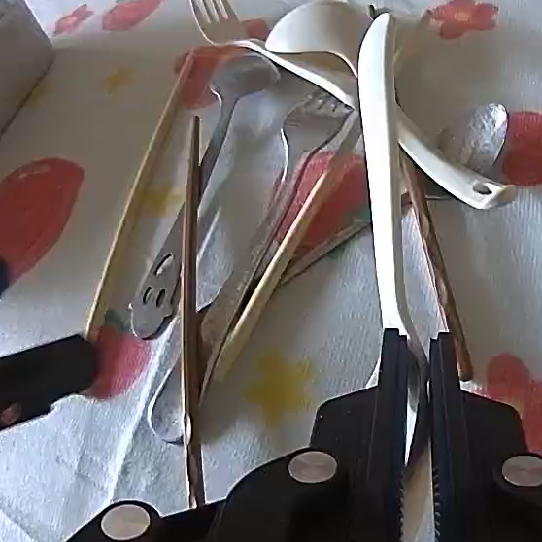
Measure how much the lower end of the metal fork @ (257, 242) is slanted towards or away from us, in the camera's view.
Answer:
Towards by 21 degrees.
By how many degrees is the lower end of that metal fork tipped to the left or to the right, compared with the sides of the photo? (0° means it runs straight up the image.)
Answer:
Left by 25 degrees.
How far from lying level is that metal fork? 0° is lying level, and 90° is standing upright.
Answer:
3 degrees.
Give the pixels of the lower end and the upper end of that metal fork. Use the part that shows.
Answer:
(191, 391) and (330, 95)
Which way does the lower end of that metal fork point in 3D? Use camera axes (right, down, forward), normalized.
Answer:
(-0.40, 0.87, -0.30)
